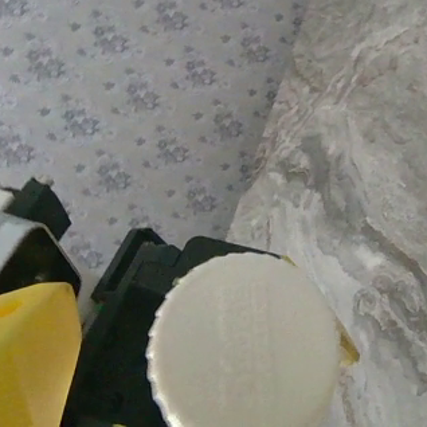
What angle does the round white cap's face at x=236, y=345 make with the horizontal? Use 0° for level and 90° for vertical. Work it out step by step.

Normal (right, down, forward): x=-0.09, y=-0.50, z=-0.86
Up: x=-0.91, y=-0.24, z=-0.35
Result: 60 degrees

